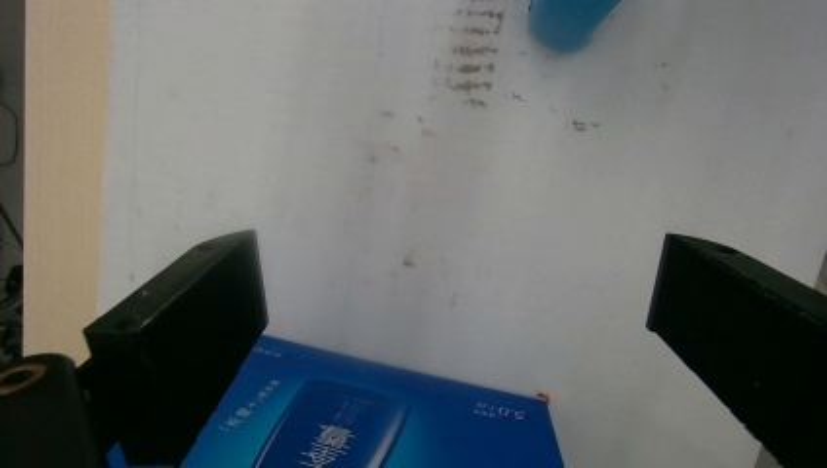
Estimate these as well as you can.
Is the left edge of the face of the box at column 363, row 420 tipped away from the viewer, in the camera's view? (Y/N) N
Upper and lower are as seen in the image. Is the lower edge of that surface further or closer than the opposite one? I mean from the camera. closer
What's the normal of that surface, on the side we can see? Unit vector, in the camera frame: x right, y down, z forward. x=0.17, y=-0.97, z=-0.17
